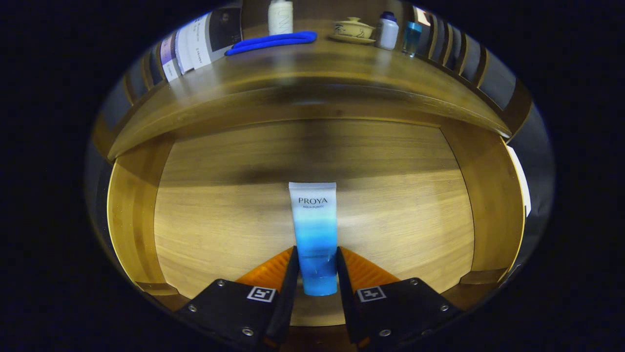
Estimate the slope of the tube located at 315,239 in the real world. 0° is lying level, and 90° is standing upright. 6 degrees
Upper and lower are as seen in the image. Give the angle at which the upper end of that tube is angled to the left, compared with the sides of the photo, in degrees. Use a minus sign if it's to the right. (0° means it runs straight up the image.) 5
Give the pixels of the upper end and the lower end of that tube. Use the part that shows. 311,180 and 320,296
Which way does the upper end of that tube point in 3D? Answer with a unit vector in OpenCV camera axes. (-0.06, -0.97, 0.24)
